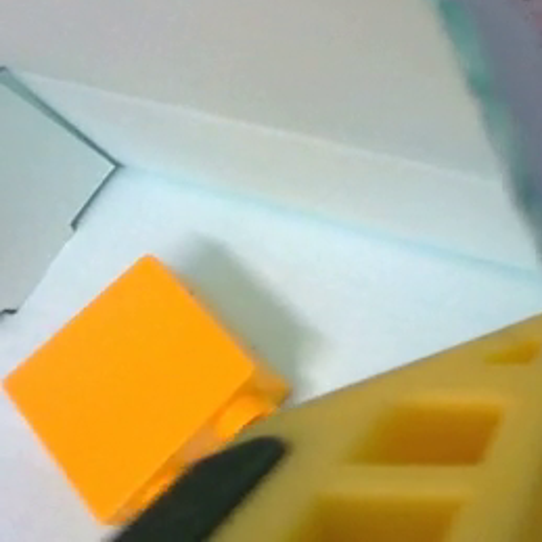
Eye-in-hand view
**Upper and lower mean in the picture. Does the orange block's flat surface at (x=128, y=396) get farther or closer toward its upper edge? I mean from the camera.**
Farther.

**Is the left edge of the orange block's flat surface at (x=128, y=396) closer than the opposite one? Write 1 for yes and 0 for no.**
0

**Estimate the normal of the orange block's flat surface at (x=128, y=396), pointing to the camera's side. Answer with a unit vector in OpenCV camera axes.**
(-0.35, -0.35, -0.87)

